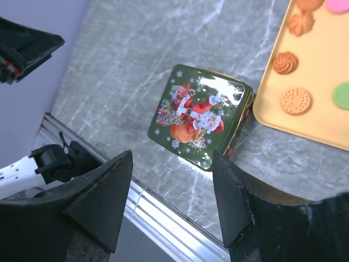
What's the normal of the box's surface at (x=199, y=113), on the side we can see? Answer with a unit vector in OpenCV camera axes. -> x=-0.54, y=-0.11, z=-0.83
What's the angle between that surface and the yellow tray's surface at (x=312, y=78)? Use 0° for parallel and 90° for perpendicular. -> 3°
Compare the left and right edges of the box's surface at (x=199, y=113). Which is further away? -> left
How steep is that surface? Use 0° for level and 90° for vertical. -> 3°
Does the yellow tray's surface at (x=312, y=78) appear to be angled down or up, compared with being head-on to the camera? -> up
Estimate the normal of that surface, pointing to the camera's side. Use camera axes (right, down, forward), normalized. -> x=-0.50, y=-0.09, z=-0.86
